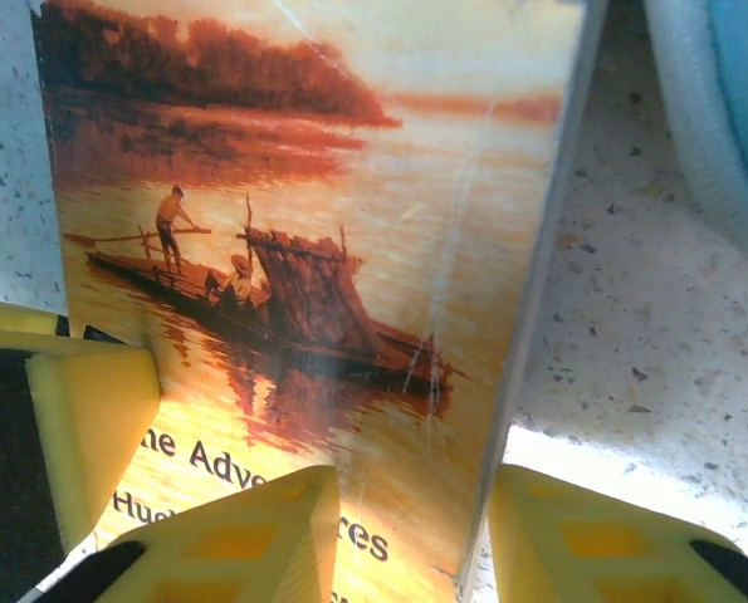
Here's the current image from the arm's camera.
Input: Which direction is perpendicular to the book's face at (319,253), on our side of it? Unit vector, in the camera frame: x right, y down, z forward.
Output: x=-0.45, y=0.27, z=-0.85
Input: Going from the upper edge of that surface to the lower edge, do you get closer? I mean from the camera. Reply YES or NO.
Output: NO
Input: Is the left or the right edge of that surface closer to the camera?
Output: the right edge
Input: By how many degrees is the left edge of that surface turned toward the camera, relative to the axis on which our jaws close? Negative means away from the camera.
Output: -23
